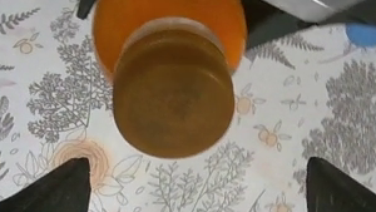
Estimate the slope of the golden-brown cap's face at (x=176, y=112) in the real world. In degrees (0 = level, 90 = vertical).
17 deg
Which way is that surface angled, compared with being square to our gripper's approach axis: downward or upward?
Upward
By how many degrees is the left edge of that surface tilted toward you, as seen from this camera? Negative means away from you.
7
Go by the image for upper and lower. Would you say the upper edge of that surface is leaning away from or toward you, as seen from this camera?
Toward me
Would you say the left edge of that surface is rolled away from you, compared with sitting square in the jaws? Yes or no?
No
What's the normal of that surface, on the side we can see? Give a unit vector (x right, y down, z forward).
[0.13, 0.43, -0.89]
